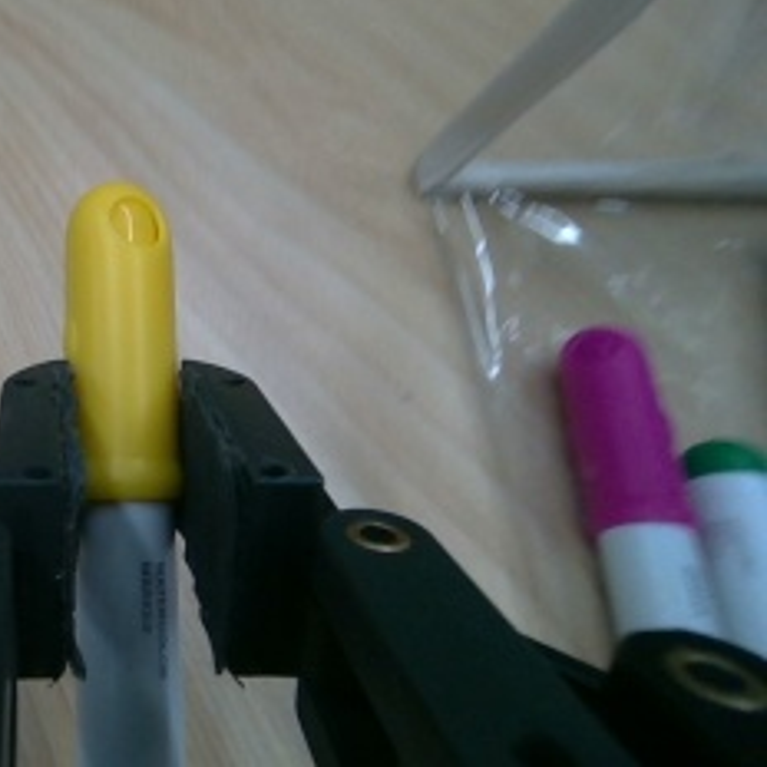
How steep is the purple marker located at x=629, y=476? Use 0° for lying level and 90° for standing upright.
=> 1°.
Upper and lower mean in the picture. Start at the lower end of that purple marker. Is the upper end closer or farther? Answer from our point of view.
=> Farther.
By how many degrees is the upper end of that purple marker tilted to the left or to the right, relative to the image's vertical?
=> 15° to the left.
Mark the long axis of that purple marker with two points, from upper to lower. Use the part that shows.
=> x=591, y=330 and x=672, y=637
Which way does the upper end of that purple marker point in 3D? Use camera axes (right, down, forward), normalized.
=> [-0.06, -0.86, 0.51]
